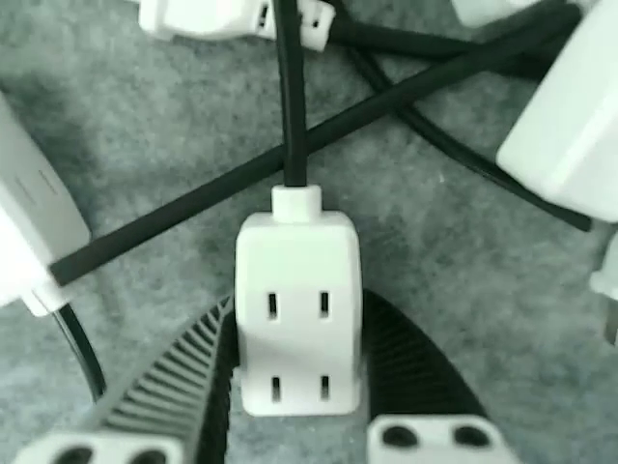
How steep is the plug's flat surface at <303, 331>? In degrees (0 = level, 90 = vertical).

5°

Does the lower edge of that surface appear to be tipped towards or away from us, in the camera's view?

Away

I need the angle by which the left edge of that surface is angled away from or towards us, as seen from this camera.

2° away

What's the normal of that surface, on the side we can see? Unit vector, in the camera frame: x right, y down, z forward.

(-0.03, 0.22, -0.98)

